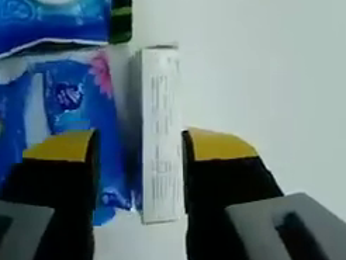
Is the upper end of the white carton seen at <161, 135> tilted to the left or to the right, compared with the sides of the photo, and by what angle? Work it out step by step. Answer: Ends: upper <159, 47>; lower <162, 222>
Result: 1 degree left
